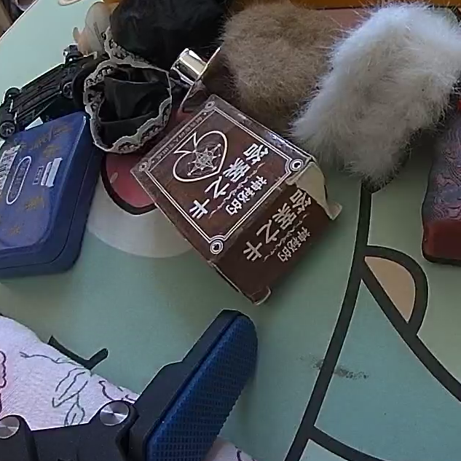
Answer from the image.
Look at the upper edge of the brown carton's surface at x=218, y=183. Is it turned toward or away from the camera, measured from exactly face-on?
Away from the camera.
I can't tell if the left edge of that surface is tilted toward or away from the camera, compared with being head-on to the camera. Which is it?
Away from the camera.
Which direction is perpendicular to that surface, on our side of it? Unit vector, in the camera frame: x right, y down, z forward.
x=-0.45, y=-0.49, z=-0.75
